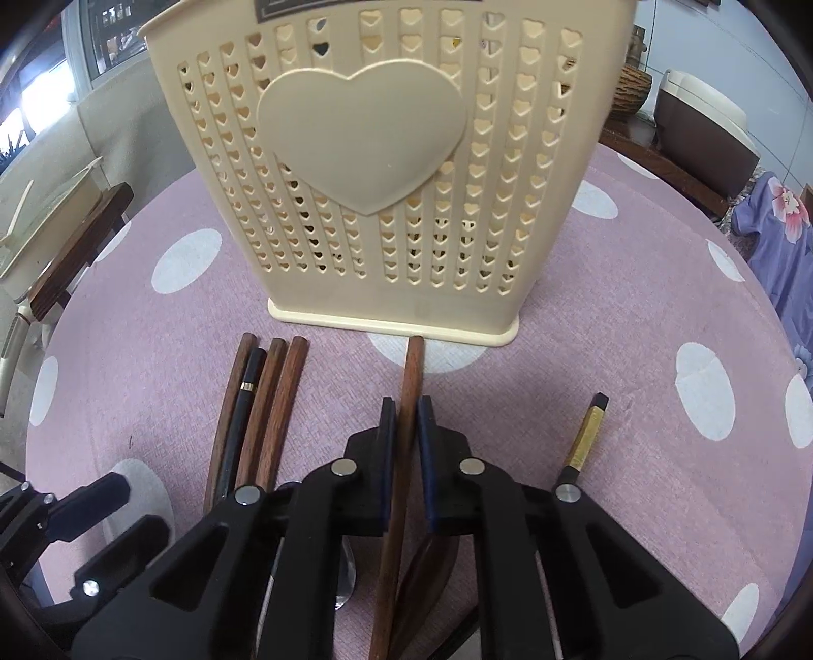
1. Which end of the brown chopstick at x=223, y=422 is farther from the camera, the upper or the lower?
Upper
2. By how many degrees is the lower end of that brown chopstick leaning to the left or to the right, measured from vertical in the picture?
13 deg left
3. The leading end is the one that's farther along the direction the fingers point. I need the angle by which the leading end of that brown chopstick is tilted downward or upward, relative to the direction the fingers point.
44 deg up
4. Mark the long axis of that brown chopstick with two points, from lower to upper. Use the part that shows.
x=207, y=513 and x=249, y=332
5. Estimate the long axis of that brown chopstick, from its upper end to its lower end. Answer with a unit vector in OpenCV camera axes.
x=-0.07, y=0.85, z=-0.52
